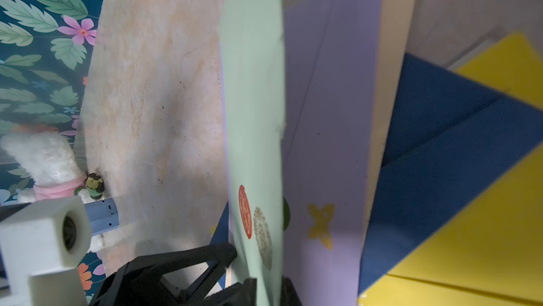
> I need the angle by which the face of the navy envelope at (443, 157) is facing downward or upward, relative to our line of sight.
downward by 4 degrees
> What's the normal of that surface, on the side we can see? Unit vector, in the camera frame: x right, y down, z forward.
x=-0.63, y=0.06, z=-0.78
